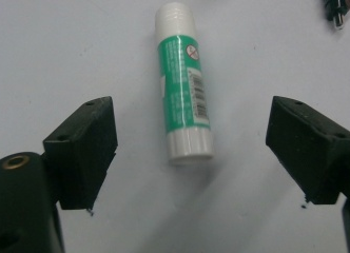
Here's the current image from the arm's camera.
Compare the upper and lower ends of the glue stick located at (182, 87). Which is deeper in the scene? The upper end.
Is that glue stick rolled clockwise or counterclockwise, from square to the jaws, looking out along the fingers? CCW.
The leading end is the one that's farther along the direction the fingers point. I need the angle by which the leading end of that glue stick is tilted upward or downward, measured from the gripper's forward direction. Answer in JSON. {"direction": "up", "degrees": 54}
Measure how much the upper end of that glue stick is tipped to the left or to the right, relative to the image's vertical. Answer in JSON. {"direction": "left", "degrees": 8}
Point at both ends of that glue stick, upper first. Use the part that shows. (170, 2) and (192, 163)
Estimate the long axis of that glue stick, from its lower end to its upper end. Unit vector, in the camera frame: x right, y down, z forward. x=-0.11, y=-0.94, z=0.32
